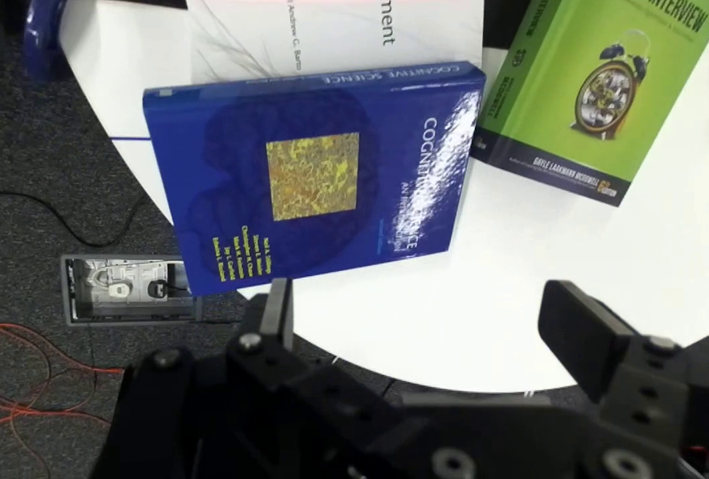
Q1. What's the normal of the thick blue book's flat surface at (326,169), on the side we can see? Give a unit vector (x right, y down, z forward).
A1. x=0.29, y=0.61, z=-0.74

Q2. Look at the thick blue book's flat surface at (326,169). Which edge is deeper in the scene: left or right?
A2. right

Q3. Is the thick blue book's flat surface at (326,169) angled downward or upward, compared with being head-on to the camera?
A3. down

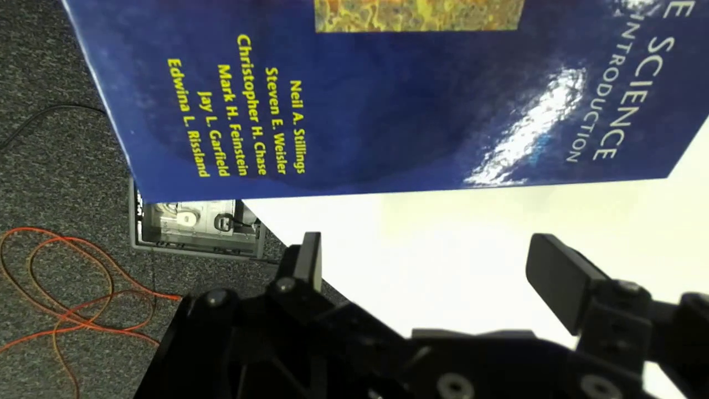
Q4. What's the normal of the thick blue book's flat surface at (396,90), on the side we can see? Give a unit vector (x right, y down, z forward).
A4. x=0.10, y=0.60, z=-0.79

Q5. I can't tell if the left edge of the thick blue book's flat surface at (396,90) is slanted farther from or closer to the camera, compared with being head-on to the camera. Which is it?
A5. closer

